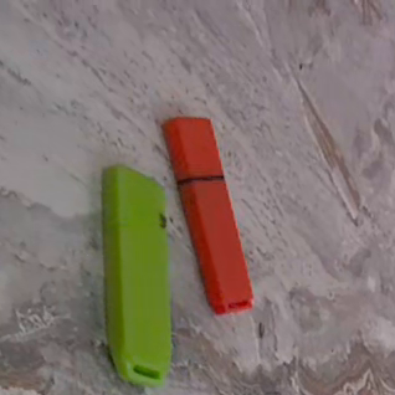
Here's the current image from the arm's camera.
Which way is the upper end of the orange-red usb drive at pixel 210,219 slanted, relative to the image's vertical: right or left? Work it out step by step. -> Ends: upper 184,116; lower 234,312
Result: left
